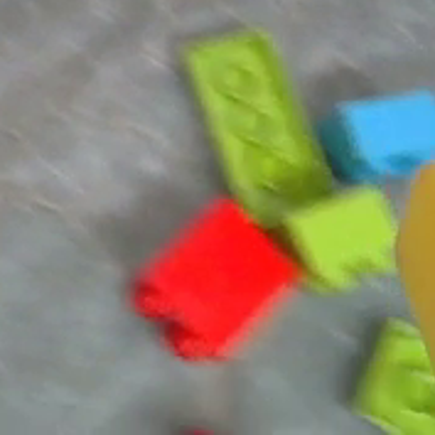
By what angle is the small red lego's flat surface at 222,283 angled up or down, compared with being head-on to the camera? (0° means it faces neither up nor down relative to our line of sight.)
Up by 4 degrees

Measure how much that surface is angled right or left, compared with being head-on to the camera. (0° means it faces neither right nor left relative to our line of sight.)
Right by 14 degrees

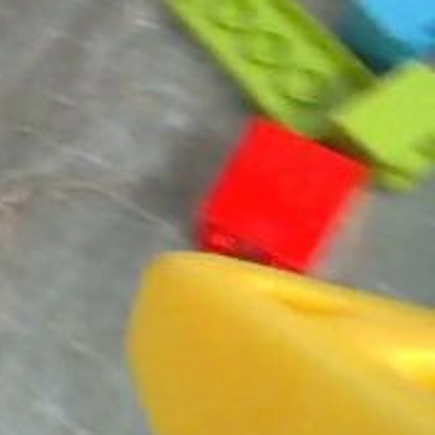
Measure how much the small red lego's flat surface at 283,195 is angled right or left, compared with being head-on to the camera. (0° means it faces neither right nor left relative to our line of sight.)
Right by 9 degrees

